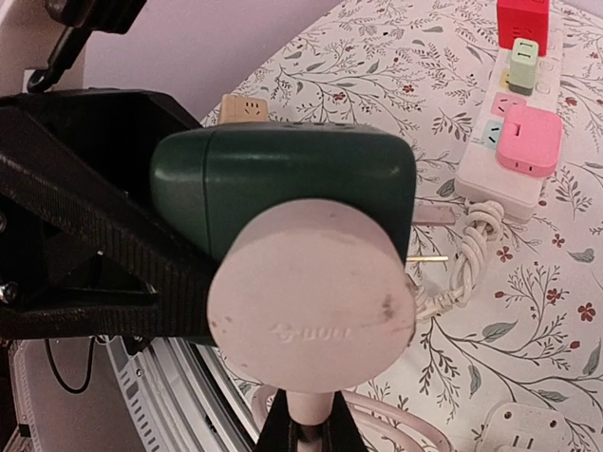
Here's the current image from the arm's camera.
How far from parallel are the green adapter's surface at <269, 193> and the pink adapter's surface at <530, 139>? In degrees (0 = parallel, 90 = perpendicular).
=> 54 degrees
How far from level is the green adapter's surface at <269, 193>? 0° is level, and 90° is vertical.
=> 49 degrees
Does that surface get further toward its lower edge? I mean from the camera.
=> yes
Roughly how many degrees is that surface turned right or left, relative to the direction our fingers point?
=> 2 degrees left
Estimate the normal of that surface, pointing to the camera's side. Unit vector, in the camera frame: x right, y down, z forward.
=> x=-0.04, y=0.34, z=-0.94
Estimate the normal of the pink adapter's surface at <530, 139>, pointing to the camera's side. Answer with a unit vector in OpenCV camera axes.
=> x=-0.52, y=-0.41, z=-0.75
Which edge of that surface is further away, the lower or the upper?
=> upper
